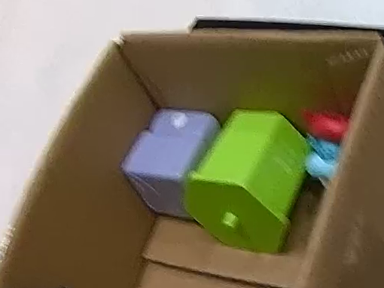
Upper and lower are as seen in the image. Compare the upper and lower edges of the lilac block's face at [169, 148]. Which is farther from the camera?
Upper
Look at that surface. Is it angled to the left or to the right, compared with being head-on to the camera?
Left
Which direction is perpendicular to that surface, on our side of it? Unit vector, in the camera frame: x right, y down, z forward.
x=-0.39, y=-0.64, z=-0.66
